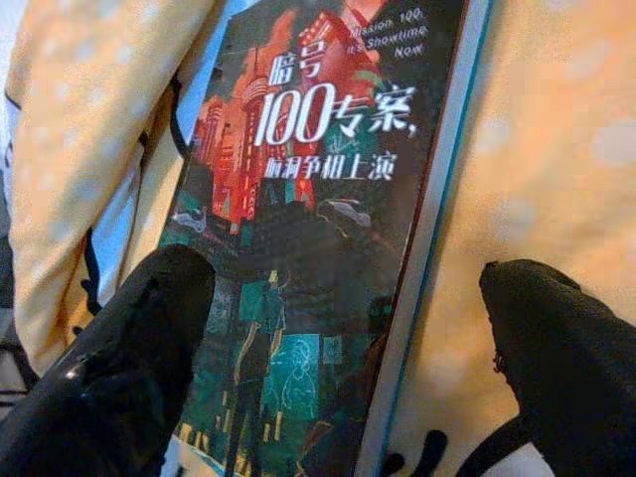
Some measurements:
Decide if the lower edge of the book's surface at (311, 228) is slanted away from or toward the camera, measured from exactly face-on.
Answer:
toward the camera
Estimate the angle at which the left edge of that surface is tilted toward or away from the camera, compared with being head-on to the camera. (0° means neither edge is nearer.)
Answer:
43 deg away from the camera
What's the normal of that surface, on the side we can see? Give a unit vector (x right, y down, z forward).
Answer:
(-0.65, -0.22, -0.73)
